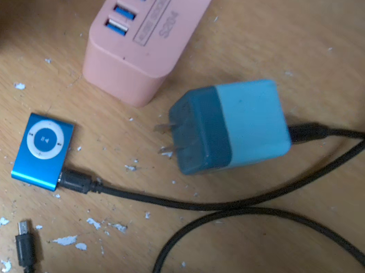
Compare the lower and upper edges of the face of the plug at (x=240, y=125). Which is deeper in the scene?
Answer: upper
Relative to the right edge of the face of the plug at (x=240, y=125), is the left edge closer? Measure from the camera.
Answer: yes
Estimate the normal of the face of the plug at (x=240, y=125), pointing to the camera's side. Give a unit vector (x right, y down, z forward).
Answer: x=0.44, y=-0.27, z=-0.86
